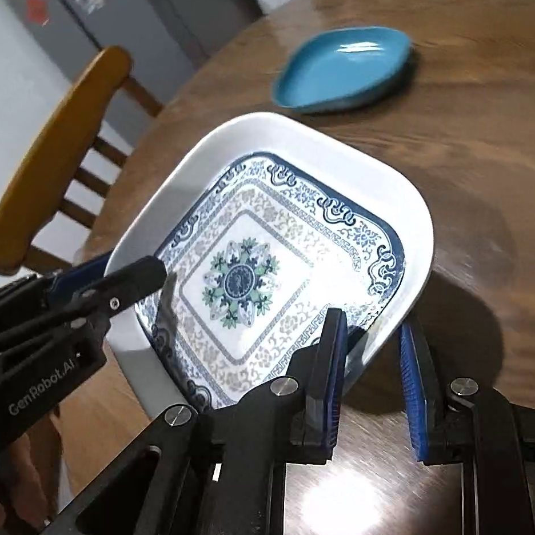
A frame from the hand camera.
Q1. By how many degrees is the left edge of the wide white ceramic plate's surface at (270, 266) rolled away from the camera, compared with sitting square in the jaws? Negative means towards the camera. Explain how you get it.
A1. Normal (right, down, forward): [-0.46, -0.28, -0.84]
Line between the fingertips: [0.96, 0.02, -0.29]
Result: 12

